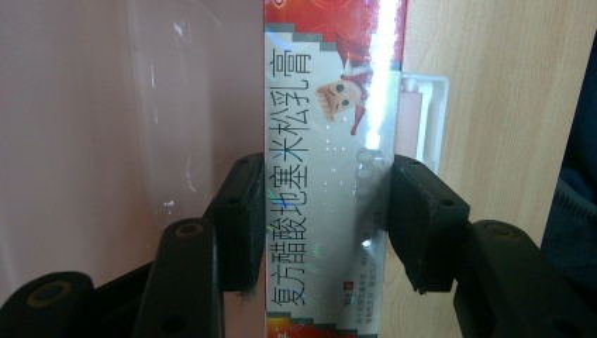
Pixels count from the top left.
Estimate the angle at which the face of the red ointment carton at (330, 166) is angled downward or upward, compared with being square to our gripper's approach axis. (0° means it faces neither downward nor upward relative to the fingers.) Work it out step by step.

Normal (right, down, forward): [0.01, 0.17, -0.98]
Fingers: [0.00, -0.30, 0.95]
Result: 8 degrees up

